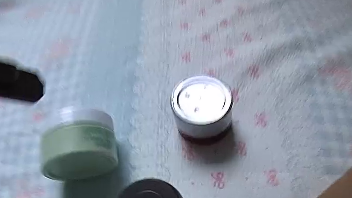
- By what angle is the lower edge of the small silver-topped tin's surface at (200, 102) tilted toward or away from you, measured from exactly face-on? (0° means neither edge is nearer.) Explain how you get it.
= Normal (right, down, forward): (-0.14, -0.56, -0.81)
Result: 34 deg toward.
